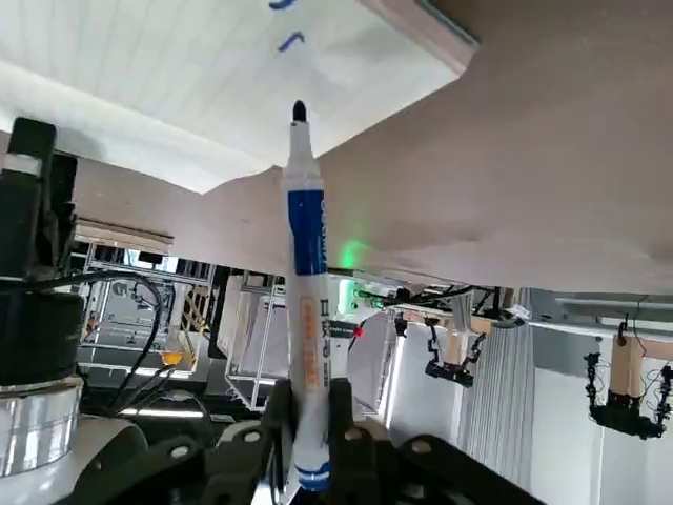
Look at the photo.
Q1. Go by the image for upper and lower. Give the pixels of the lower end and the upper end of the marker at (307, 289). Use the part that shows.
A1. (317, 491) and (298, 101)

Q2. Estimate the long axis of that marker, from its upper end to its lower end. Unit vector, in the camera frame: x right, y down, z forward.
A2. (0.04, 0.99, 0.14)

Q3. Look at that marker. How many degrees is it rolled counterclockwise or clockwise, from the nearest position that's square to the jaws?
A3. 1 degree counterclockwise

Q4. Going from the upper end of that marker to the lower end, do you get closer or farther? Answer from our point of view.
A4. farther

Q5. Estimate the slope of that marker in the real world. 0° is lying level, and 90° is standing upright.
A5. 69 degrees

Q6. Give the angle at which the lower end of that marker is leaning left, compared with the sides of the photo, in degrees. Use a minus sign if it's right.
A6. -3

